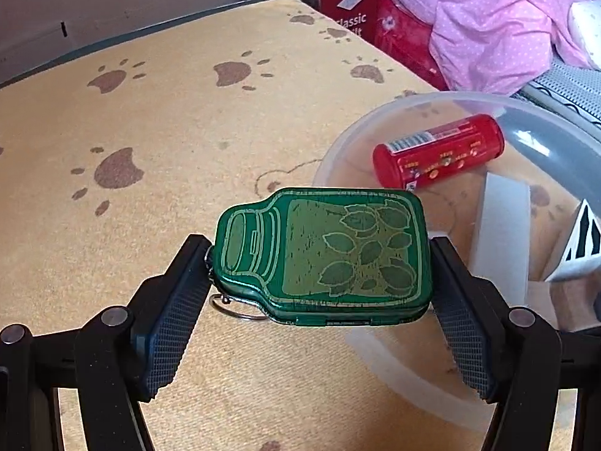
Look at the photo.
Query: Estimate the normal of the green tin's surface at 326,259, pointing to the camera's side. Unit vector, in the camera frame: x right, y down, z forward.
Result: (-0.03, -0.47, -0.88)
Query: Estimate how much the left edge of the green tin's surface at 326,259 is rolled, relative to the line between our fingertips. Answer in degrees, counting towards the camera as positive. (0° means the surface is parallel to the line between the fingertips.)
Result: 0
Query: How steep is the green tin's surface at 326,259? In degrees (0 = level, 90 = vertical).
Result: 8 degrees
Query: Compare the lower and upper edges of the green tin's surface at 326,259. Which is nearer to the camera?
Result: Lower
